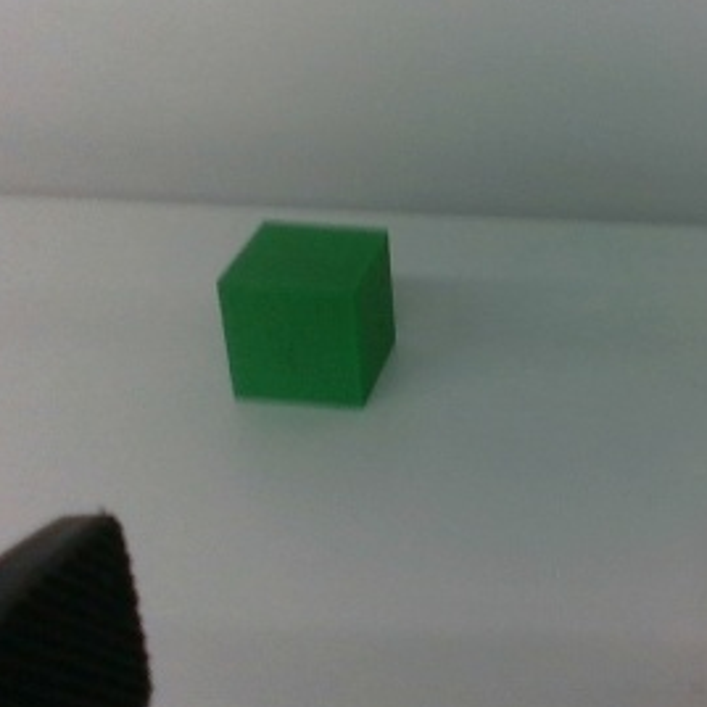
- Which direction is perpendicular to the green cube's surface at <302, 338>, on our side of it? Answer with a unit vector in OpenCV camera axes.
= [-0.25, 0.58, -0.78]
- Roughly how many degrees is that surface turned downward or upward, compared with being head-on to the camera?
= down by 36 degrees
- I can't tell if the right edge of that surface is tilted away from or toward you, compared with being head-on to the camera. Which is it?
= toward
